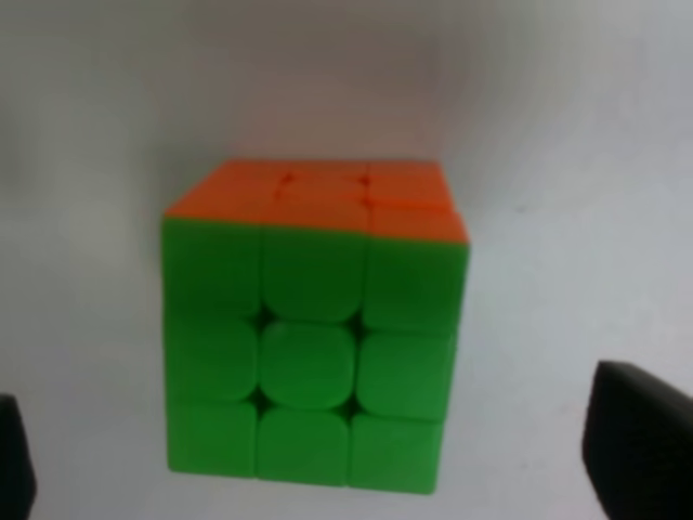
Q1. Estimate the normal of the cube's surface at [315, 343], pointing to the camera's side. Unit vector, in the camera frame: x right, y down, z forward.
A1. x=-0.08, y=0.33, z=-0.94

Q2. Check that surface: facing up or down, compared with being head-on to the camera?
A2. Down

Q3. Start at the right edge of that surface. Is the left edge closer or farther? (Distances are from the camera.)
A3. Farther

